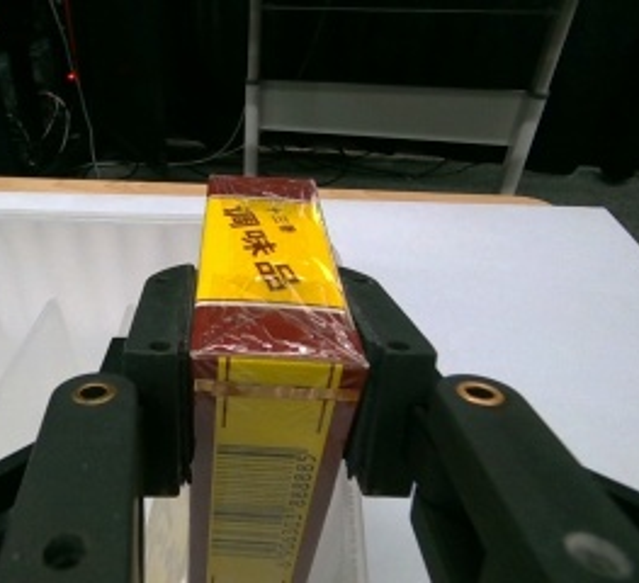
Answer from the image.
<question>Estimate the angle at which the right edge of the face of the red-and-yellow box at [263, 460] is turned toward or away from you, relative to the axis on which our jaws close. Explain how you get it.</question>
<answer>Normal (right, down, forward): [0.14, 0.52, -0.84]
Line between the fingertips: [0.98, 0.01, 0.21]
Result: Toward me by 2°</answer>
